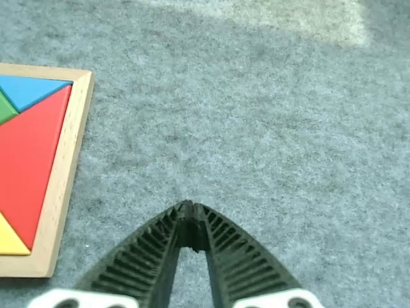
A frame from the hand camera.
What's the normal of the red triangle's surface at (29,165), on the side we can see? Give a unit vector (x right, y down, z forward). x=0.12, y=-0.39, z=-0.91
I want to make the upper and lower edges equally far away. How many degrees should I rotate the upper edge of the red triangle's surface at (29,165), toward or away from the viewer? turn it 22 deg toward the viewer
